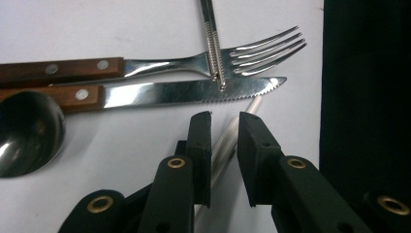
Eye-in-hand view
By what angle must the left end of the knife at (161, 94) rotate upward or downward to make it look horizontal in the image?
turn it up by 3°
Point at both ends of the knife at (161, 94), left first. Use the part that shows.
(0, 103) and (286, 87)
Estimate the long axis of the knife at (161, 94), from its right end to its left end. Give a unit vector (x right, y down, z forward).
[-0.98, 0.08, -0.19]
